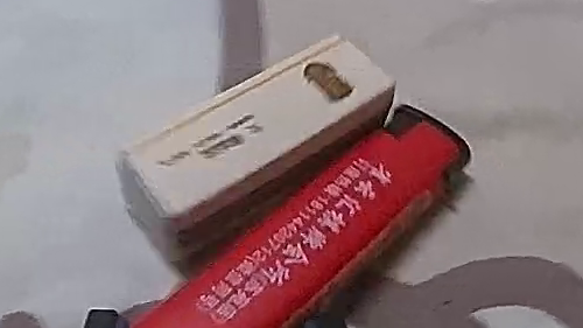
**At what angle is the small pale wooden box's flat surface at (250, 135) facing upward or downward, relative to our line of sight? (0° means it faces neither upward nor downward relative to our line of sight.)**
up by 36 degrees

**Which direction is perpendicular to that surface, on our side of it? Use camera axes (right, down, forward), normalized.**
x=0.09, y=-0.55, z=-0.83

